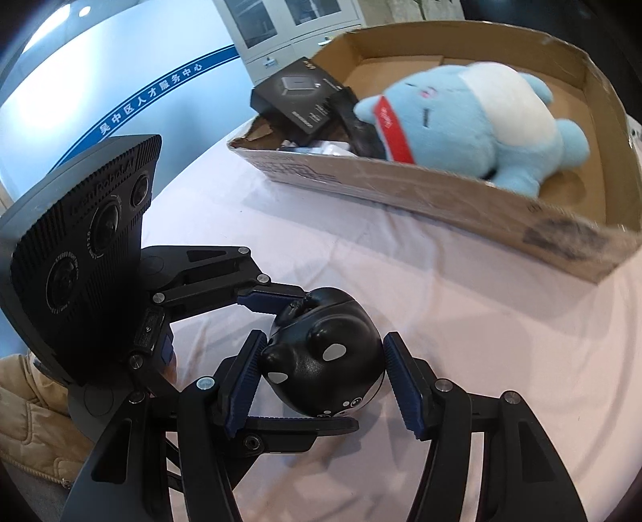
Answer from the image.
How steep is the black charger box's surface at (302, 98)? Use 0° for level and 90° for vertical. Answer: 57°.
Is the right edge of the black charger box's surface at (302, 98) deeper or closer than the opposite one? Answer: Deeper.
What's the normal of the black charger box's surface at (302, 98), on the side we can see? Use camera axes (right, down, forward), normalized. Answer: x=0.33, y=0.06, z=-0.94
